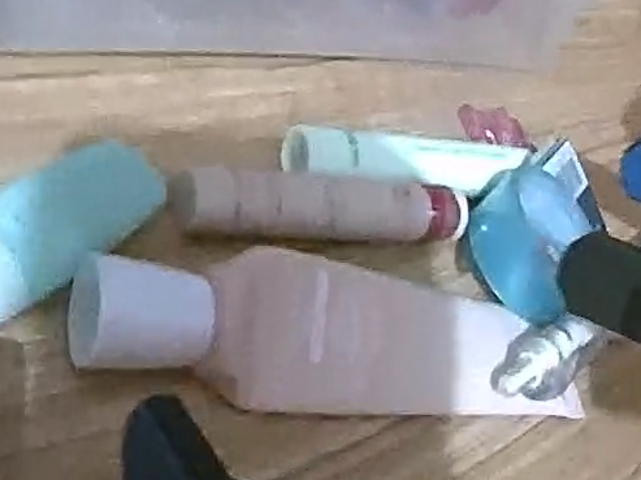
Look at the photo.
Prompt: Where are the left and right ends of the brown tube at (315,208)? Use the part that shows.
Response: (167,198) and (461,219)

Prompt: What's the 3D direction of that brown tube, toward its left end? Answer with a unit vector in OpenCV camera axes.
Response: (-0.83, -0.04, -0.55)

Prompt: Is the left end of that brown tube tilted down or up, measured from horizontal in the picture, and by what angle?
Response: Up by 4°

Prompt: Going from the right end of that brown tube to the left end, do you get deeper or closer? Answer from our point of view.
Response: Closer

